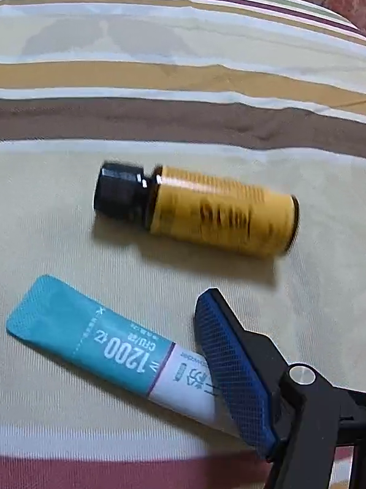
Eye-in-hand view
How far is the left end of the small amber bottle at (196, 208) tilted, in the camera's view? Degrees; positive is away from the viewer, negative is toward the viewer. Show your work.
Ends: left (96, 184); right (296, 234)
Axis, right to left (right, down, forward): [-0.97, -0.24, -0.08]
Result: -6
